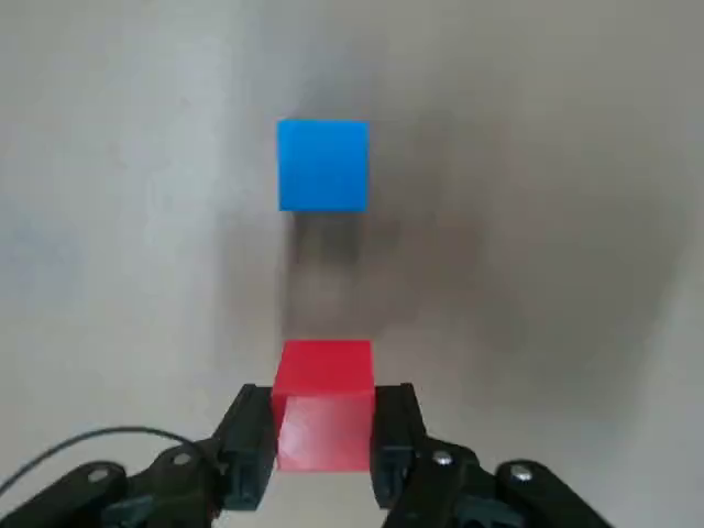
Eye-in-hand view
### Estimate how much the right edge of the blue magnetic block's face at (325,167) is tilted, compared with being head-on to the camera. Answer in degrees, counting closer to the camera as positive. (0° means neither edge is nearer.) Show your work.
Normal (right, down, forward): [0.09, 0.24, -0.97]
Result: -2

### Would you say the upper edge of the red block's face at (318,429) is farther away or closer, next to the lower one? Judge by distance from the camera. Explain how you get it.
Normal (right, down, forward): [-0.03, 0.23, -0.97]
Result: Closer

